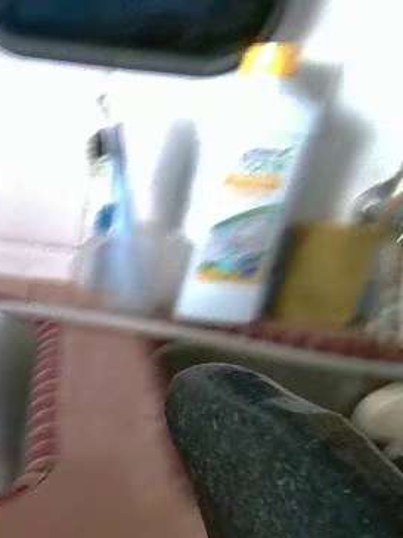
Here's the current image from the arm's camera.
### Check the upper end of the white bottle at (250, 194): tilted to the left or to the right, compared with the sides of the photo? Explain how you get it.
Ends: upper (289, 43); lower (217, 325)
Result: to the right

